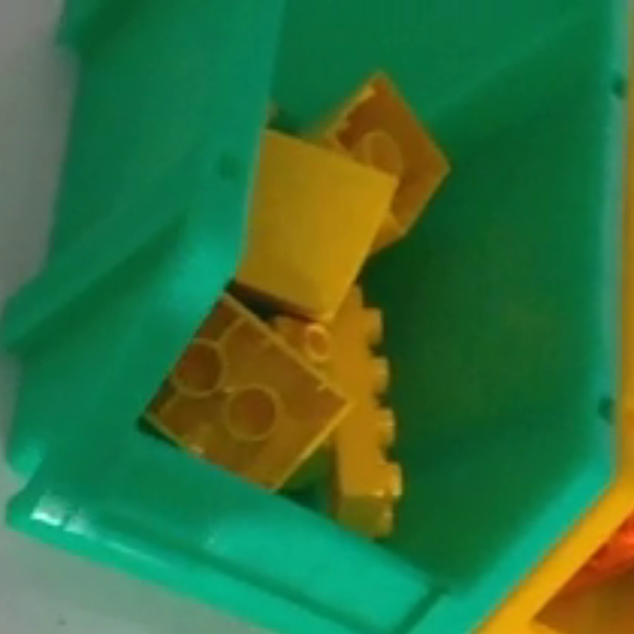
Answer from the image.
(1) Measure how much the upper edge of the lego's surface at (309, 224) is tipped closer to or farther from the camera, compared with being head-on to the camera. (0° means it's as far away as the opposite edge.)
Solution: 4° farther
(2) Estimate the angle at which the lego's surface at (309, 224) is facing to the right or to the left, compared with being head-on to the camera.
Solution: 1° right
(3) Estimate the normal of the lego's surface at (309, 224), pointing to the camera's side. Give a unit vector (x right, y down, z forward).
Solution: (0.03, 0.00, -1.00)
